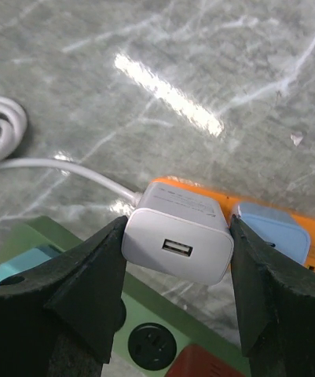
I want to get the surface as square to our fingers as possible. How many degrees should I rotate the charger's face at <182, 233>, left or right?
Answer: Turn it 3 deg left.
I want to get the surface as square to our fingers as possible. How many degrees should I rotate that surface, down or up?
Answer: Turn it 39 deg down.
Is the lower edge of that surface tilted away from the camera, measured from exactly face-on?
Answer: Yes.
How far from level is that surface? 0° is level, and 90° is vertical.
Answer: 12 deg.
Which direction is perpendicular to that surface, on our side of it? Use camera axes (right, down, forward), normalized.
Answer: (-0.07, 0.21, -0.98)
